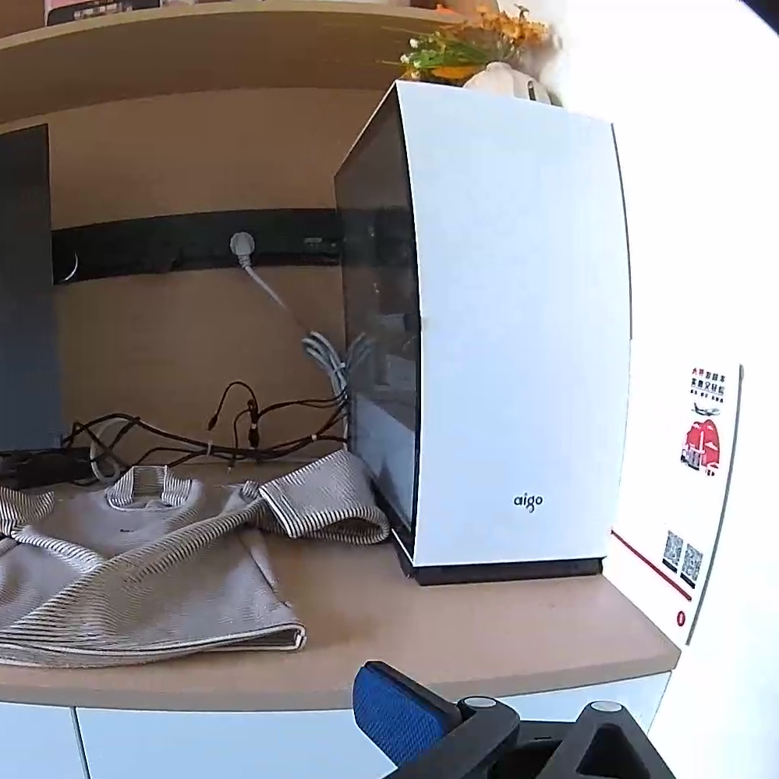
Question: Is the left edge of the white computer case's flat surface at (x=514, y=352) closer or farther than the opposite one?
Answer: closer

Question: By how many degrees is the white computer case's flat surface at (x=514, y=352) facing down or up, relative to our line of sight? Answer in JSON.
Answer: {"direction": "down", "degrees": 5}

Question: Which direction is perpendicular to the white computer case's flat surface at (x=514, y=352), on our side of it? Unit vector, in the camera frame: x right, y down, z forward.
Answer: [0.24, 0.13, -0.96]

